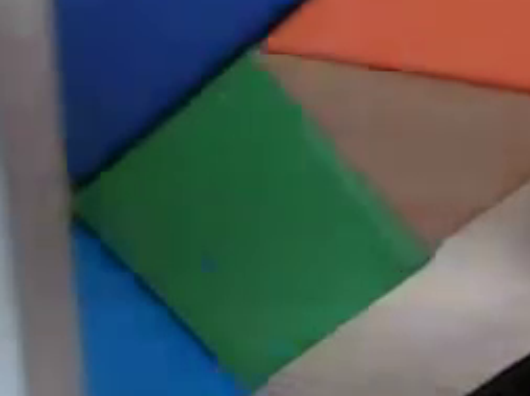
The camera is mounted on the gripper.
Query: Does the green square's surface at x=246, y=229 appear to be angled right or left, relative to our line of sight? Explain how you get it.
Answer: Normal (right, down, forward): (-0.43, 0.34, -0.83)
Result: Left.
